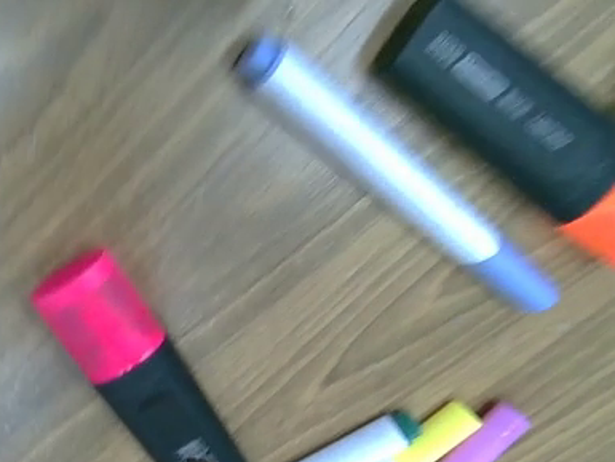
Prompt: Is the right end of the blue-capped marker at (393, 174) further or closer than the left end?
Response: further

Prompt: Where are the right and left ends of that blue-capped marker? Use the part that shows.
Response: (549, 308) and (245, 48)

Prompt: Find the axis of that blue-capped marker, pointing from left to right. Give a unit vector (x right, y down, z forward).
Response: (0.71, 0.56, 0.43)

